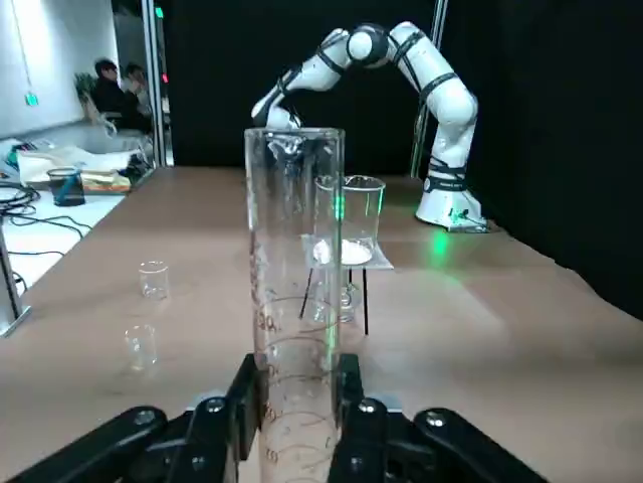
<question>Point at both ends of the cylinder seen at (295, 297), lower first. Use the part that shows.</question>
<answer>(303, 482) and (288, 128)</answer>
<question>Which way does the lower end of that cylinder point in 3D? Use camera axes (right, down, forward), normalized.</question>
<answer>(0.03, 0.98, 0.22)</answer>
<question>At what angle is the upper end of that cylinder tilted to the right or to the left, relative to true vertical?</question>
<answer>To the left by 5°</answer>
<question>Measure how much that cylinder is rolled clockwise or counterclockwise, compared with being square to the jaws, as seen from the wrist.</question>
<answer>Counterclockwise by 1°</answer>
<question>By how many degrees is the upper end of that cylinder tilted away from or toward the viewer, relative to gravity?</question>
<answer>Away from the viewer by 10°</answer>
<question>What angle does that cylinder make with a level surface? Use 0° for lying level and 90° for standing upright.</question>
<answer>79°</answer>
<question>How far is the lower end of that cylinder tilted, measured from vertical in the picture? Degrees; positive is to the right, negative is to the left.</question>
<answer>3</answer>
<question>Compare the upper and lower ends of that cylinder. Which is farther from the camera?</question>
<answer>The lower end</answer>
